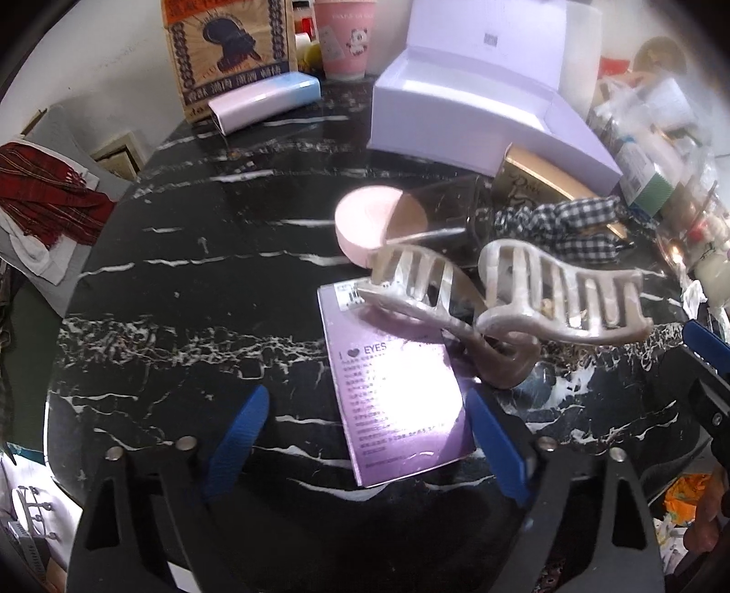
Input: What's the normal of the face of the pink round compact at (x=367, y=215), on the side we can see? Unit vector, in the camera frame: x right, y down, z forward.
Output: (0.00, -0.46, -0.89)
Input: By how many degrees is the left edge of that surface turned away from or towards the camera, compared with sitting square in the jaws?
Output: away by 1°
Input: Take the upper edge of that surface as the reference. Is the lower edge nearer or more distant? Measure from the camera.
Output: nearer
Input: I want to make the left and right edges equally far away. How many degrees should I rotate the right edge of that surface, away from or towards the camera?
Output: 0°
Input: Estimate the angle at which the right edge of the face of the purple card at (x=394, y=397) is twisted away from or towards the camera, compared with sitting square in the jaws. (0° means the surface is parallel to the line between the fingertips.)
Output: away by 2°
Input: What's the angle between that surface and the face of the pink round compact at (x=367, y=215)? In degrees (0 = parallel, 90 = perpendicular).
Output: 5°
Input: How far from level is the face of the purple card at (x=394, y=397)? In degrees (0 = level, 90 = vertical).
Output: 5°
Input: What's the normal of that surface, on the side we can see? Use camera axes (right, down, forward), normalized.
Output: (0.05, -0.39, -0.92)
